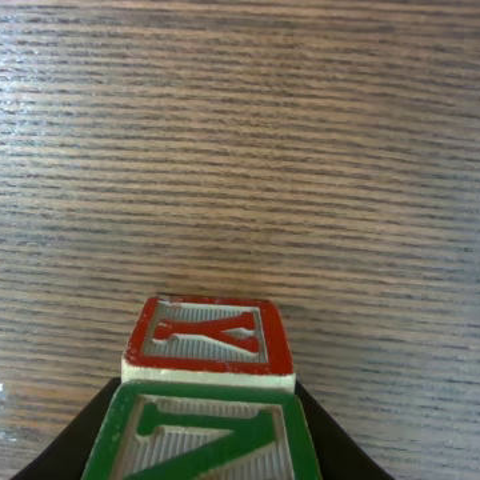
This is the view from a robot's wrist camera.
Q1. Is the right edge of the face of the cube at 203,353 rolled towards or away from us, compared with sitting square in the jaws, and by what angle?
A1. 3 degrees away

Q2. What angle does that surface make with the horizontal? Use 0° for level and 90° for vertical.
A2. 90 degrees

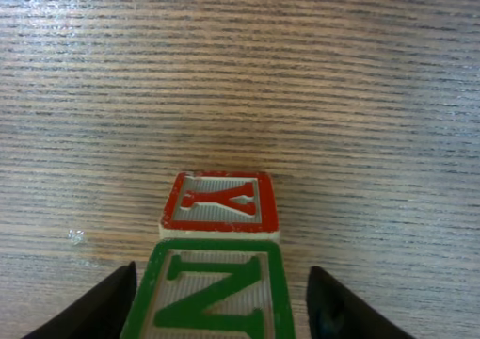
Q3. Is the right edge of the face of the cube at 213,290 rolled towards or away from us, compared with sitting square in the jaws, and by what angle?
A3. 1 degree towards

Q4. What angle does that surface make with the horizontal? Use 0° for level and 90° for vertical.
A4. 86 degrees

